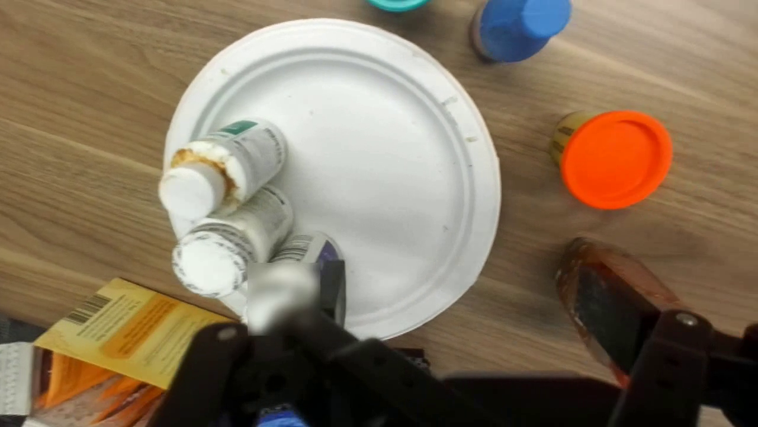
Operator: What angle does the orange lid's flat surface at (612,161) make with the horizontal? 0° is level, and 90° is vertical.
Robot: 2 deg
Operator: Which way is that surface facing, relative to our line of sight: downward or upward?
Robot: down
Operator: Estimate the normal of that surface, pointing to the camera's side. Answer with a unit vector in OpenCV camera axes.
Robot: [-0.10, 0.38, -0.92]
